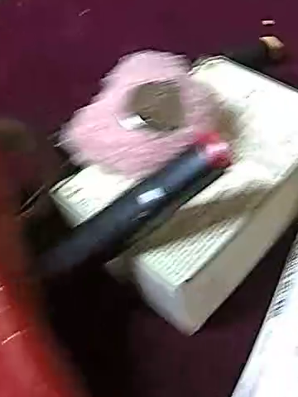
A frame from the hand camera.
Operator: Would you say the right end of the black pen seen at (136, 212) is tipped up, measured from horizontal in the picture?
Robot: Yep
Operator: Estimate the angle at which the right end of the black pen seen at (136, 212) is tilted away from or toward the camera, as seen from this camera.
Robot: 19° toward the camera
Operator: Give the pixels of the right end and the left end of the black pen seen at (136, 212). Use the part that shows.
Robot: (229, 143) and (41, 278)
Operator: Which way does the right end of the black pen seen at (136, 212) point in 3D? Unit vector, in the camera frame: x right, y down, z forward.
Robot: [0.78, -0.57, -0.27]
